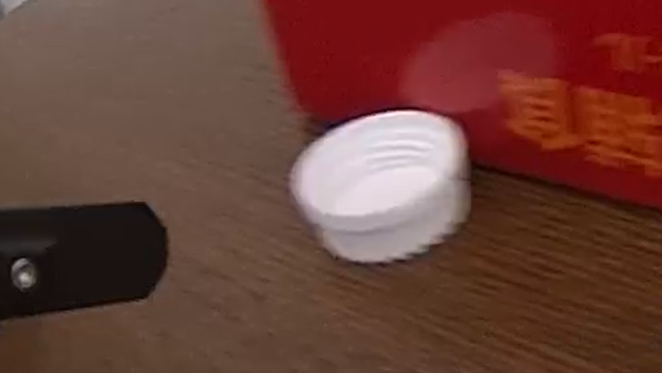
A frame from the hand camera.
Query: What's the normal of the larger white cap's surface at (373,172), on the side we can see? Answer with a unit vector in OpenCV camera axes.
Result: (-0.31, -0.73, -0.61)
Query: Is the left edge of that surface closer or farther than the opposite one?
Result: Farther
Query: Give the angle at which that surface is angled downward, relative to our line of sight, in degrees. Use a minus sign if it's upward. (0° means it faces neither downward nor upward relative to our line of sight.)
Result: -50
